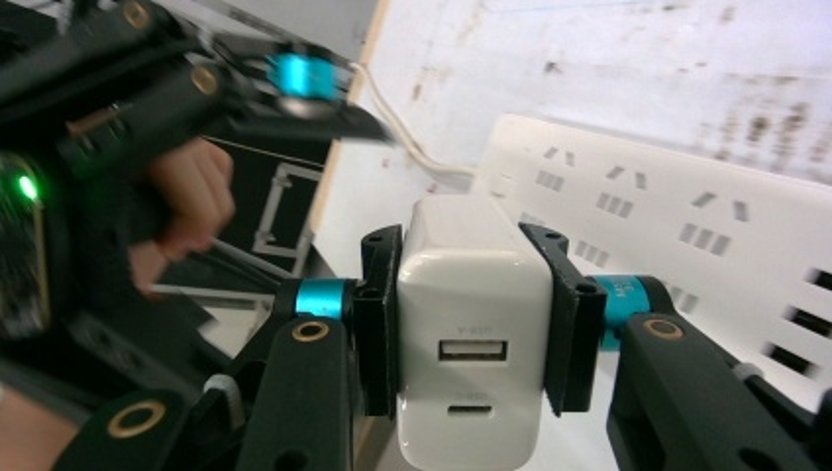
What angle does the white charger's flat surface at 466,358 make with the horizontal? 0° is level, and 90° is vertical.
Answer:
61 deg
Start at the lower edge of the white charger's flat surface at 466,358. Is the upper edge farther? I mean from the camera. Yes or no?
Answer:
No
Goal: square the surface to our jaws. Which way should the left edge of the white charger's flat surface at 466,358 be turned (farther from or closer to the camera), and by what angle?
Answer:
0 deg
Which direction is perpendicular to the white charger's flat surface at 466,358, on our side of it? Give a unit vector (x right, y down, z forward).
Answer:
[0.01, 0.27, -0.96]
